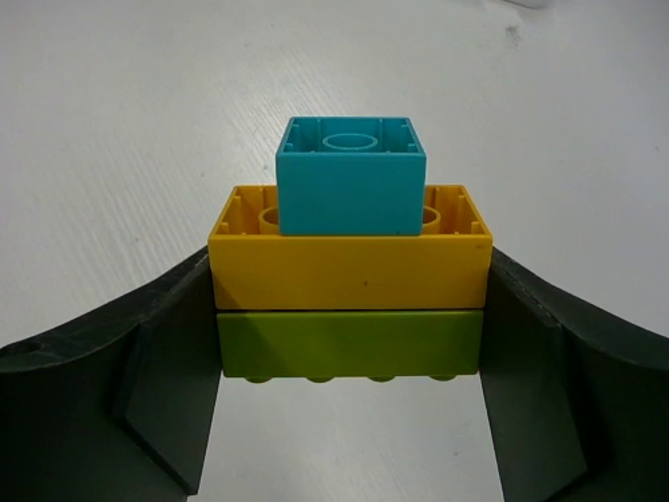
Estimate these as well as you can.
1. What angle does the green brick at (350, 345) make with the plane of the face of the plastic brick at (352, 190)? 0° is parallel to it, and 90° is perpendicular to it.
0°.
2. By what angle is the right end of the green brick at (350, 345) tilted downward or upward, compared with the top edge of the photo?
Up by 1°.
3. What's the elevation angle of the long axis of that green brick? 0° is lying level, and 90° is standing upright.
10°.
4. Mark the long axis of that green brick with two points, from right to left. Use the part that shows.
(484, 343) and (216, 346)
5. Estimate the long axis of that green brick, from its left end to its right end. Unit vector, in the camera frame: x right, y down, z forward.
x=1.00, y=-0.01, z=-0.01
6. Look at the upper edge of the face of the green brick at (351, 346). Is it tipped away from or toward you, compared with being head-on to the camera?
Toward.
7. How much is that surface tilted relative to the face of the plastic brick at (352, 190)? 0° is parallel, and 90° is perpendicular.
1°.
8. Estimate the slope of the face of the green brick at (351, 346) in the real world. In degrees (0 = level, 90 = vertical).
47°.
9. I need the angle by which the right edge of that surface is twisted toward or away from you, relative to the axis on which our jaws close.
Away by 2°.
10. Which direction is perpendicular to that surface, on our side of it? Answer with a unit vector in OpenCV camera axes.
x=-0.01, y=0.52, z=-0.86
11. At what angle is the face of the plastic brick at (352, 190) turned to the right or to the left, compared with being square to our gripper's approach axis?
Right by 2°.
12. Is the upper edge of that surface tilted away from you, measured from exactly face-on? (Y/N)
N
